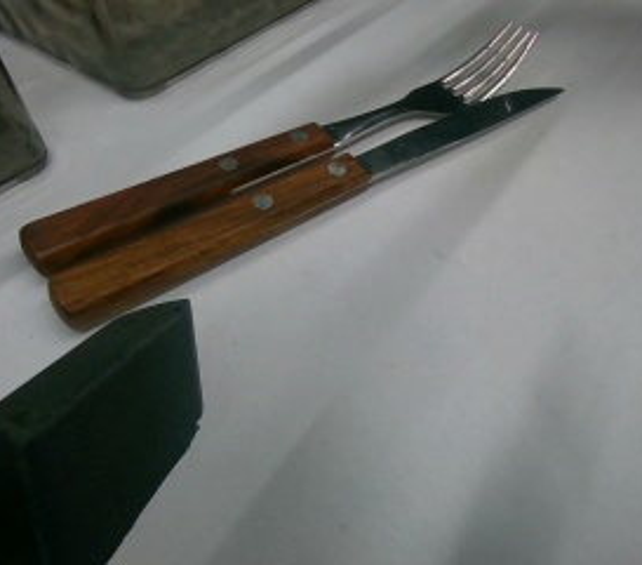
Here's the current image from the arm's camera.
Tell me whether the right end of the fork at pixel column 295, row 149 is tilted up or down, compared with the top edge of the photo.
Up.
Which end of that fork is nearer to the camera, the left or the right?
The left end.
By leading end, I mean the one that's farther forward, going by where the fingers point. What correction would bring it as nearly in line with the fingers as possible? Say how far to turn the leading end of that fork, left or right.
Turn it 49° left.
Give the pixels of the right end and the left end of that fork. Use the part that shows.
column 543, row 55 and column 25, row 253
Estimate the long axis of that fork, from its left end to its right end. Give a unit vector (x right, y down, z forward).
[0.80, -0.45, 0.40]
